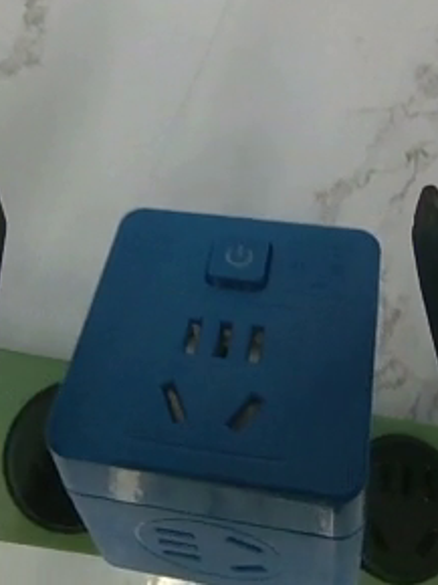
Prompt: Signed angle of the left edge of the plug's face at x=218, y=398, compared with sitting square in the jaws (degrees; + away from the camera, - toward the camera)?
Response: 2

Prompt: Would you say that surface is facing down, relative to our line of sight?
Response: No.

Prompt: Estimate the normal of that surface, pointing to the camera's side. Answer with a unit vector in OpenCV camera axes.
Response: (-0.04, -0.55, -0.84)

